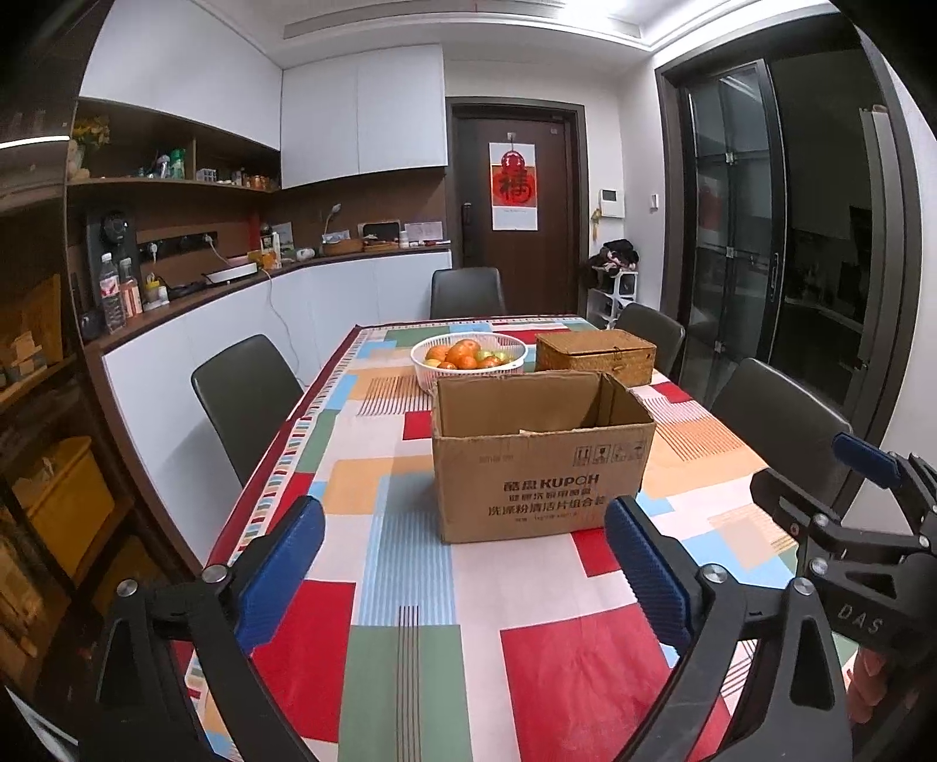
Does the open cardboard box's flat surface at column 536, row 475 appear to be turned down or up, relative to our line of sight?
down
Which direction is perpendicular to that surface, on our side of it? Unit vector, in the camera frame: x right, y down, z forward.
[0.05, 0.41, -0.91]
